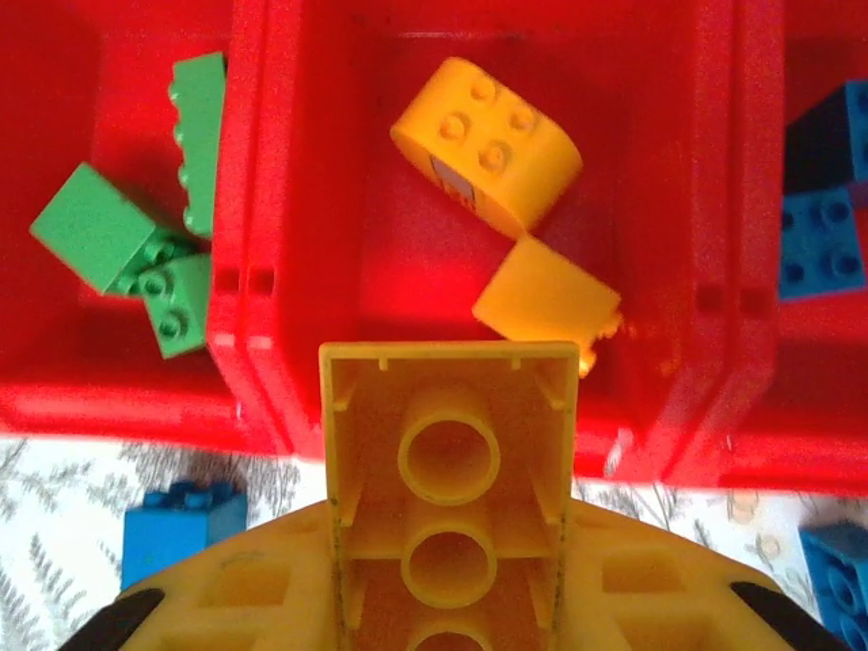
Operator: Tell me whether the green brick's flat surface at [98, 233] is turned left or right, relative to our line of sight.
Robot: Left
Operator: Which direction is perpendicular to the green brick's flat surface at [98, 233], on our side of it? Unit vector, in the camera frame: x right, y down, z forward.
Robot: [-0.09, -0.02, -1.00]
